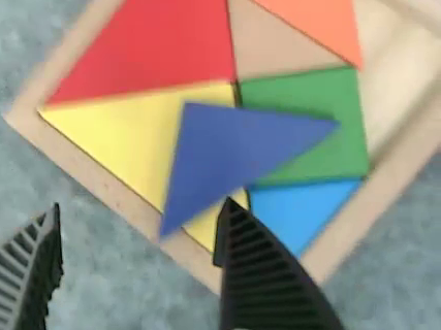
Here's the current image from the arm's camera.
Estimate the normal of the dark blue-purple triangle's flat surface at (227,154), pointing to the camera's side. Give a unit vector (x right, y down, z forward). x=0.00, y=-0.02, z=-1.00
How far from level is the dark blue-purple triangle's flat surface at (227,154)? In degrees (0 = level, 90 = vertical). 2 degrees
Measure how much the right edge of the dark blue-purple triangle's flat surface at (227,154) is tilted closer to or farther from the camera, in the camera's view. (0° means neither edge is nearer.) farther by 1 degree
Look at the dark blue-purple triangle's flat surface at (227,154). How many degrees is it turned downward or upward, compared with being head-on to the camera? up by 3 degrees
